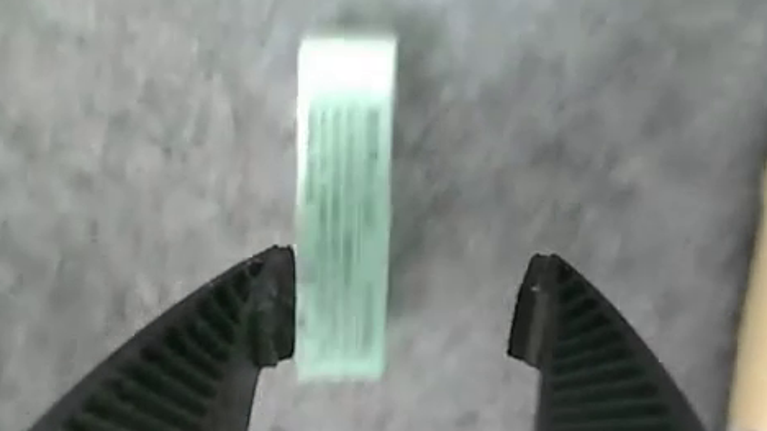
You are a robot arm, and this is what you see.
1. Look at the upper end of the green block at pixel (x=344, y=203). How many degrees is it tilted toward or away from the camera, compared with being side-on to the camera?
17 deg toward
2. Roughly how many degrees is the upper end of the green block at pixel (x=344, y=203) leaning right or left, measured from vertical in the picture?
2 deg right
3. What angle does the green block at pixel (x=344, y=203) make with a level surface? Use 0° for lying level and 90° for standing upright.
1 deg
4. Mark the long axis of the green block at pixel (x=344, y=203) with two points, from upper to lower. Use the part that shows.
(x=351, y=31) and (x=337, y=381)
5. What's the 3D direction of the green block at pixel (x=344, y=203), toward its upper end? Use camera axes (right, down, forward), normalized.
x=0.05, y=-0.95, z=-0.29
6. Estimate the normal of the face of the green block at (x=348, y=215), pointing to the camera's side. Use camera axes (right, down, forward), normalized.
x=0.13, y=0.29, z=-0.95
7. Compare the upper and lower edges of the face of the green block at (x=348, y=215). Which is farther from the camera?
lower
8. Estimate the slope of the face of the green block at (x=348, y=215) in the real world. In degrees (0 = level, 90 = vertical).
3 deg
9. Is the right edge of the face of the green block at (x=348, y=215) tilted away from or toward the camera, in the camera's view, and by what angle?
5 deg away
